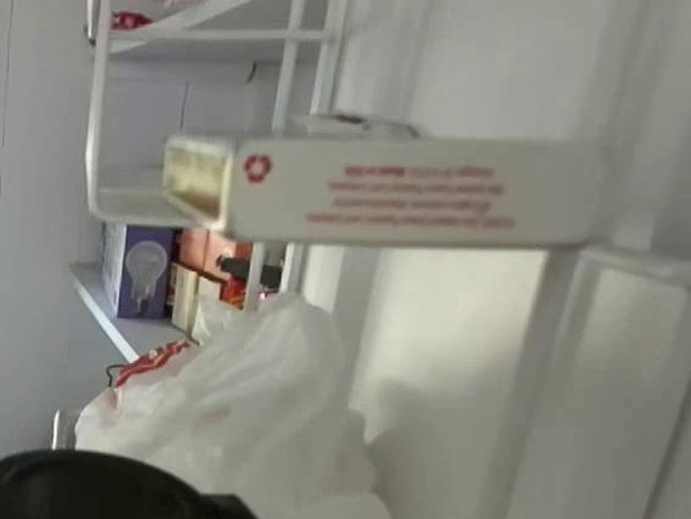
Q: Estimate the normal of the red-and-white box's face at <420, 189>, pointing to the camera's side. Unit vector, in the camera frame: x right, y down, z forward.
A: [0.36, 0.20, -0.91]
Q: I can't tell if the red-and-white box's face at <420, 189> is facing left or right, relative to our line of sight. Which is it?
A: Right.
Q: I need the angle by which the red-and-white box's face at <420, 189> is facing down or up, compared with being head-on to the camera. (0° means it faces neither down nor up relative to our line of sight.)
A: 9 deg down.
